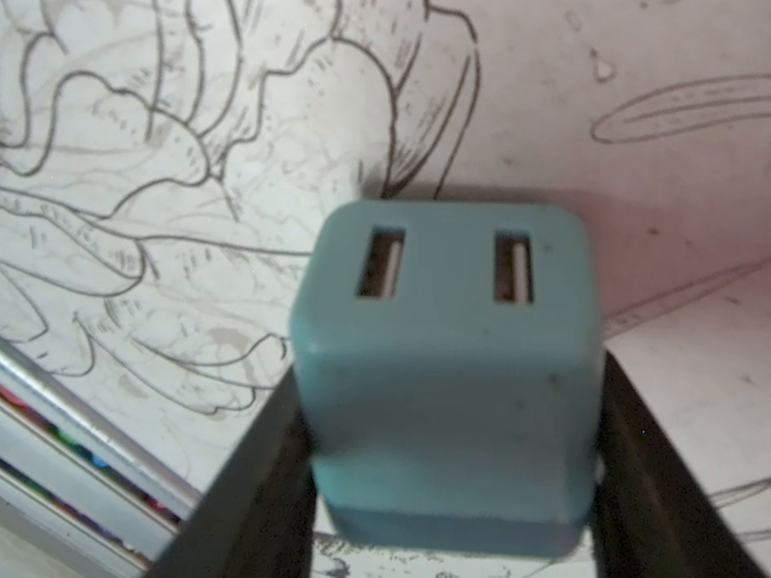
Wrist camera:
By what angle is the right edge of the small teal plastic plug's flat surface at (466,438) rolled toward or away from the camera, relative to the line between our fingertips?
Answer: Toward by 4 deg.
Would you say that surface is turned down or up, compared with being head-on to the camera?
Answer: Down.
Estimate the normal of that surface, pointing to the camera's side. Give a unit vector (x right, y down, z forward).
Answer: [-0.17, 0.66, -0.73]
